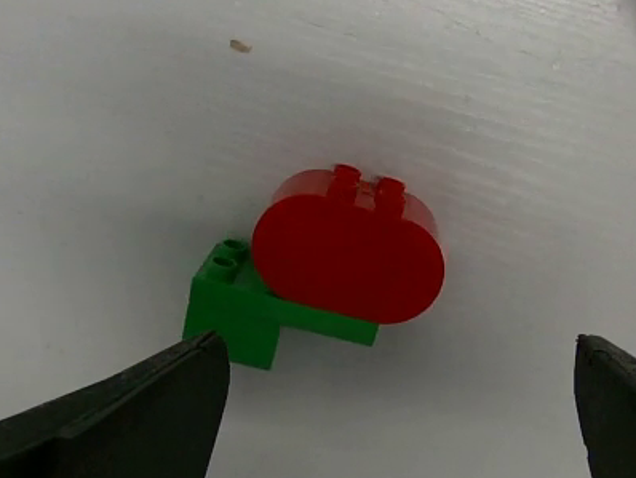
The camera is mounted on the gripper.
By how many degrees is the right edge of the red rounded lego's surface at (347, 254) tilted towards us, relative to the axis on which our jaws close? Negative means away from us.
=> -5
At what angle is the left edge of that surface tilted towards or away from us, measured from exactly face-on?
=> Away from us by 2 degrees
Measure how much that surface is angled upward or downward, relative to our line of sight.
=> Downward by 20 degrees
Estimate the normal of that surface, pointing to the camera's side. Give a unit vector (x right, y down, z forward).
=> [-0.07, 0.31, -0.95]
